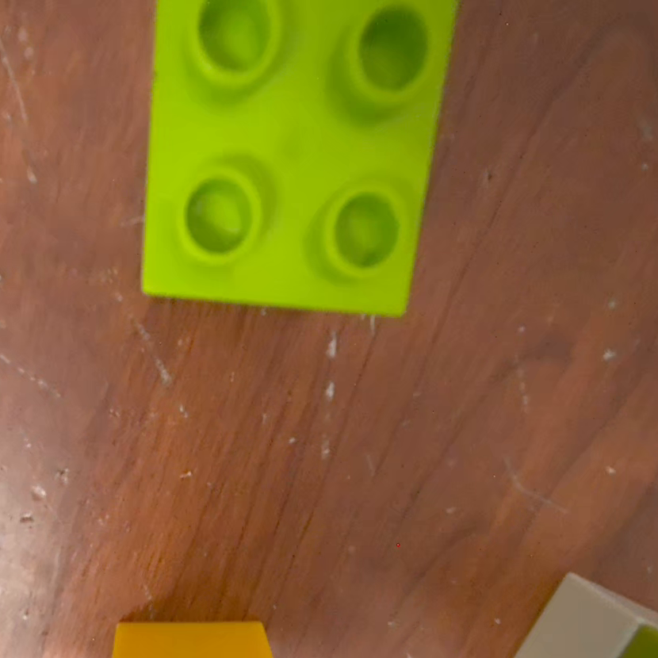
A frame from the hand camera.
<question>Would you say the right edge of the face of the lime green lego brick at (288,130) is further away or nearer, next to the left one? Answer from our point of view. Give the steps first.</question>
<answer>Normal (right, down, forward): x=0.23, y=0.04, z=-0.97
Result: further away</answer>
